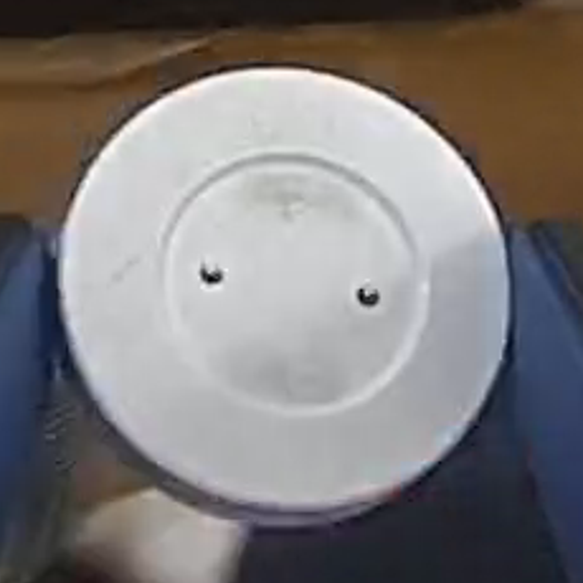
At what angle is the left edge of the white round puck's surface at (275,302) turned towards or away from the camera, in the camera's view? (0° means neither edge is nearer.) Towards the camera by 2°
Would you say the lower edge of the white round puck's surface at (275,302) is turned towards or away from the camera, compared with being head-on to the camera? Towards the camera
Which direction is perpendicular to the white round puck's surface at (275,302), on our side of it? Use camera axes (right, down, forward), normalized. (0.04, -0.24, -0.97)
